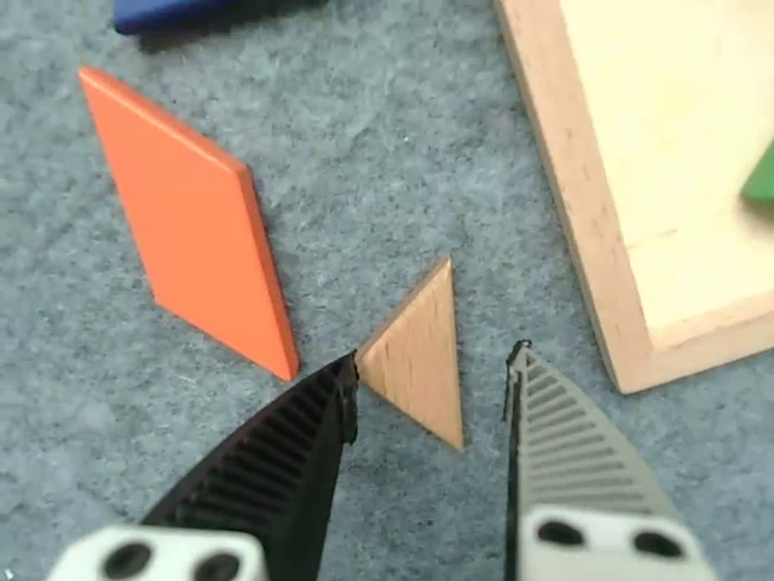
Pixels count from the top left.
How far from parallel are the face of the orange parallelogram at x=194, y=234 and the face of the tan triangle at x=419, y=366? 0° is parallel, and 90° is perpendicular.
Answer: 14°.
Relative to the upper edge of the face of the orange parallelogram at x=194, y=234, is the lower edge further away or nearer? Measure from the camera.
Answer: Further away.
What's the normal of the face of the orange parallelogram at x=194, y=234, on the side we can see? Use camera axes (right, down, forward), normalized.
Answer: (-0.04, 0.36, -0.93)
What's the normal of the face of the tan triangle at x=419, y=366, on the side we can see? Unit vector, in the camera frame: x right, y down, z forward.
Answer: (0.19, 0.29, -0.94)
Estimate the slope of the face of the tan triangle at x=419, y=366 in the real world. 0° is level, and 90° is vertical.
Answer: 13°.
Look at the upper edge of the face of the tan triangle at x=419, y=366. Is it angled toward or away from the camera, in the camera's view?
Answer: Toward.
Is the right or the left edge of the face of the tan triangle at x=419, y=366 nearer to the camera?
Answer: Left.
